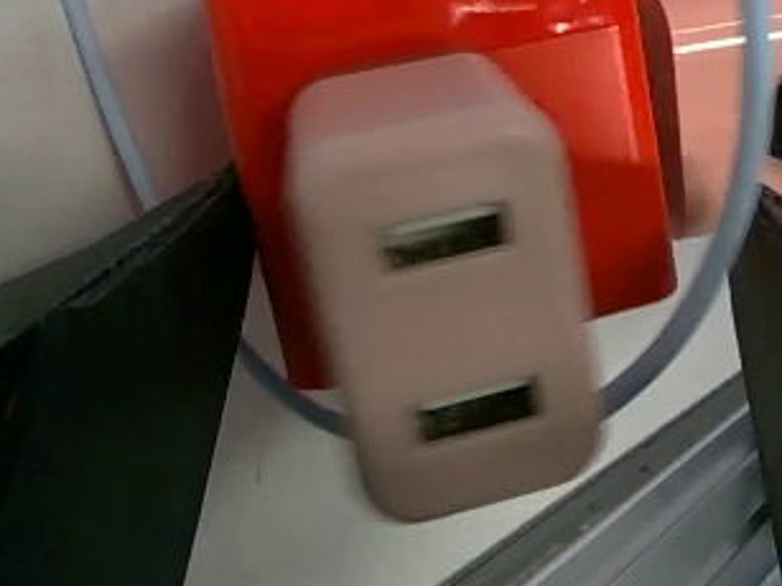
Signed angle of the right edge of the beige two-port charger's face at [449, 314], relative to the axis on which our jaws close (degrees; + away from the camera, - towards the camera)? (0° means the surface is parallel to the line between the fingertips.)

6

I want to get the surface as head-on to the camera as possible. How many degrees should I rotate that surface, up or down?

Turn it 20° up.

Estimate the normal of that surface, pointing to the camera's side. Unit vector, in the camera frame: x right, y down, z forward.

[-0.04, 0.32, -0.95]

